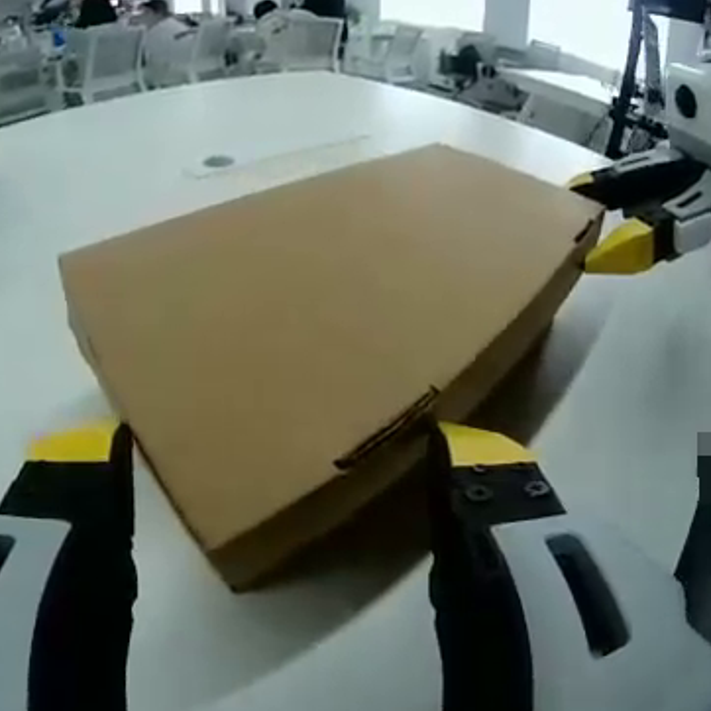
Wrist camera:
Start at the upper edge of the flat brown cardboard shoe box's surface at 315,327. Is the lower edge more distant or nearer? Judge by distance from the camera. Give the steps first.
Normal (right, down, forward): (0.12, -0.68, -0.73)
Result: nearer
